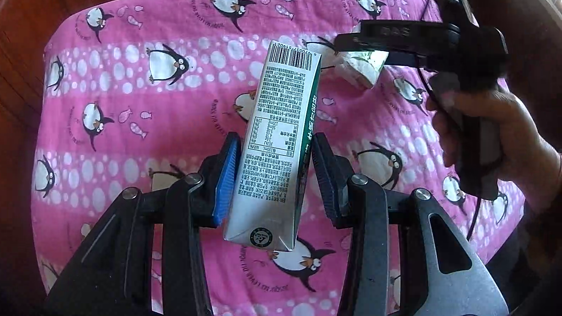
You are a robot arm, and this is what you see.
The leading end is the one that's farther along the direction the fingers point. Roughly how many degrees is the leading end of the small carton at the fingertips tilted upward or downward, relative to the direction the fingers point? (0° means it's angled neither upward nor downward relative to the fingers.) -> upward by 45 deg
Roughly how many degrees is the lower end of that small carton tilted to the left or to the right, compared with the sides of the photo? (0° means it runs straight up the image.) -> to the left by 10 deg
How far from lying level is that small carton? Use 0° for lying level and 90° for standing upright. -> 5 deg
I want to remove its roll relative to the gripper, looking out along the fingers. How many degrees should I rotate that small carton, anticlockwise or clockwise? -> turn it anticlockwise by 13 deg
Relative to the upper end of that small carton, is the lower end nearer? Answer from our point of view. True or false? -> true
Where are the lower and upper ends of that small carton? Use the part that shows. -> (258, 248) and (293, 44)
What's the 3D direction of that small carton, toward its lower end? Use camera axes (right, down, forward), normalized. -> [-0.16, 0.97, -0.20]
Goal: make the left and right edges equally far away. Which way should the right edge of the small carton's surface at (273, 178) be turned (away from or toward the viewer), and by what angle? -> turn it toward the viewer by 3 deg
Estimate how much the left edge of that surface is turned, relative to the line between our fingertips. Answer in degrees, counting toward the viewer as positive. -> 2
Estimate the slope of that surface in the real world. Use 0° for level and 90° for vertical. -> 3 deg
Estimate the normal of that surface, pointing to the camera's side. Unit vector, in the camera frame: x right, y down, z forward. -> [0.08, -0.21, -0.97]
